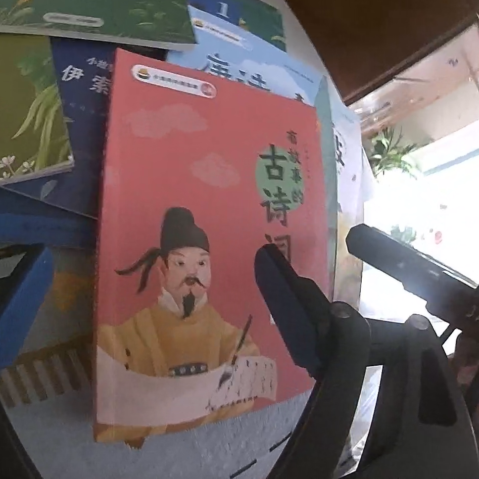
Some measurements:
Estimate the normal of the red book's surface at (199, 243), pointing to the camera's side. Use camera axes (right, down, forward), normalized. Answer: x=0.59, y=-0.06, z=-0.80
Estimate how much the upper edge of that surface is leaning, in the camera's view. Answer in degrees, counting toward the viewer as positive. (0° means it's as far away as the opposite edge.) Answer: -3
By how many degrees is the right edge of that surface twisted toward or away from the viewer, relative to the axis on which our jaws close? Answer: Away from the viewer by 20°.
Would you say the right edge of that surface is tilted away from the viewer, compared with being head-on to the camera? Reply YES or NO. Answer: YES
